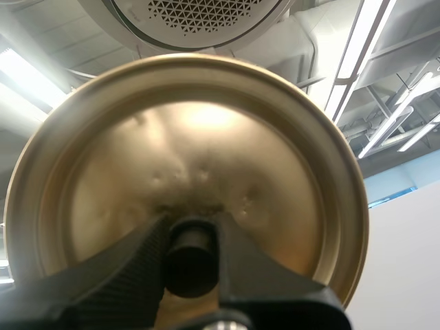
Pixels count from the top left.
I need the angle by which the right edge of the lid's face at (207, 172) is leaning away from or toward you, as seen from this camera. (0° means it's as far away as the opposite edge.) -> toward me by 2 deg
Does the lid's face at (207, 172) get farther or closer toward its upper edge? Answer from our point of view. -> closer
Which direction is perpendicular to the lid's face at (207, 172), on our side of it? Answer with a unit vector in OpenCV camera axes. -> [0.00, 0.13, -0.99]
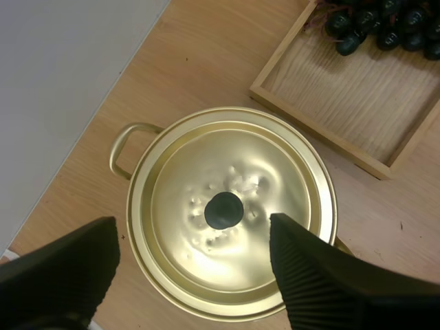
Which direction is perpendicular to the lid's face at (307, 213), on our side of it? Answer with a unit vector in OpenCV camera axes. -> [-0.17, -0.08, -0.98]
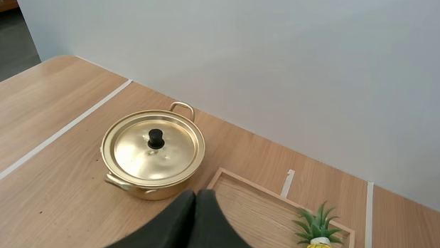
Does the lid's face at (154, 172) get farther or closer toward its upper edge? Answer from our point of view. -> farther
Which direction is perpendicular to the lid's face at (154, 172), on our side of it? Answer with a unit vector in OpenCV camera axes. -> [0.15, -0.73, -0.67]
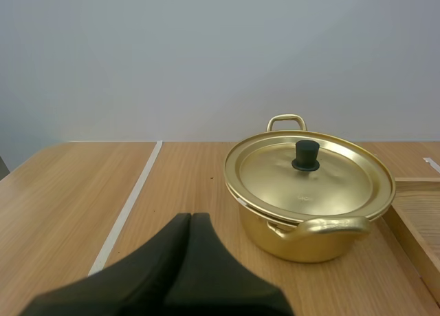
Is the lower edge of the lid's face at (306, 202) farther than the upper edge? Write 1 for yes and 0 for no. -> 0
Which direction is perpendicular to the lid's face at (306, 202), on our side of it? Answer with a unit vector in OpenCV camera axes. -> [-0.02, -0.85, -0.52]
